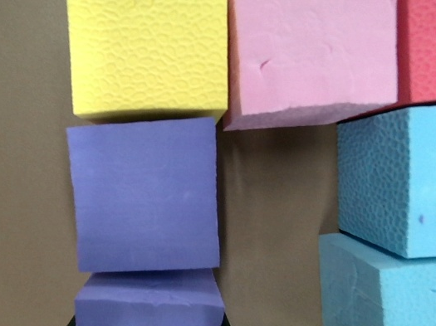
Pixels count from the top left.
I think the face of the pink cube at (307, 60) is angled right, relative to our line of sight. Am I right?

yes

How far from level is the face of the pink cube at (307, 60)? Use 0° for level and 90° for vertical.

2°

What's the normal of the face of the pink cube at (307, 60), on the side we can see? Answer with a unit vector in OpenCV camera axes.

[0.12, 0.03, -0.99]

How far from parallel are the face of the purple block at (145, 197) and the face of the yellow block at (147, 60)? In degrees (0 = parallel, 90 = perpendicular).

1°

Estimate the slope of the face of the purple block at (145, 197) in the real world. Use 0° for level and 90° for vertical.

1°

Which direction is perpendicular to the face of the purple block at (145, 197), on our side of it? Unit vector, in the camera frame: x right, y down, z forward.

[0.10, -0.01, -0.99]

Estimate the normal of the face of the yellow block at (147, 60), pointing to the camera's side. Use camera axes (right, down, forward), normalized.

[0.11, 0.00, -0.99]

